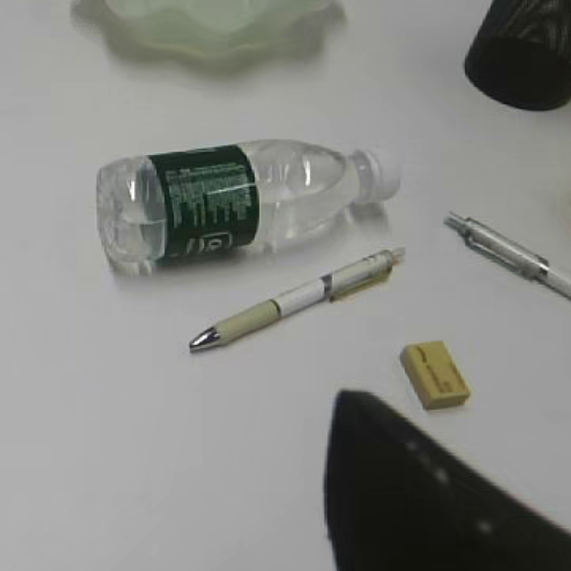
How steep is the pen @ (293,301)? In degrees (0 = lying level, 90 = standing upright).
2°
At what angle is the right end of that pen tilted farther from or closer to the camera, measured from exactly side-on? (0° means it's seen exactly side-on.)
farther from the camera by 33°
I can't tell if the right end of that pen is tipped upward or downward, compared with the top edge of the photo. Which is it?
upward
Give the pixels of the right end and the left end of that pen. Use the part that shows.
(405,255) and (188,345)
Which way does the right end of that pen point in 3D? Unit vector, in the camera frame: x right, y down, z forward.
[0.78, -0.33, 0.53]
